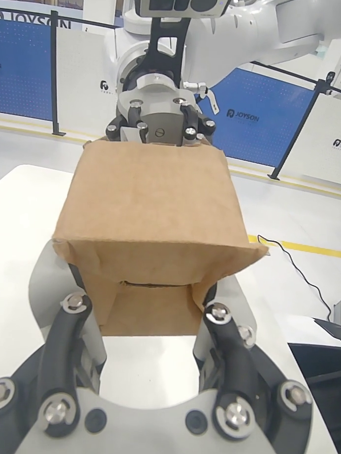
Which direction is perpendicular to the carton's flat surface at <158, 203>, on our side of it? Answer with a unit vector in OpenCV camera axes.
[0.11, -0.64, -0.76]

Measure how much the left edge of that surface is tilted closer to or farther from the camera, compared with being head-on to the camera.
6 degrees closer to the camera

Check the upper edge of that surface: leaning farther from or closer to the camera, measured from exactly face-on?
farther from the camera

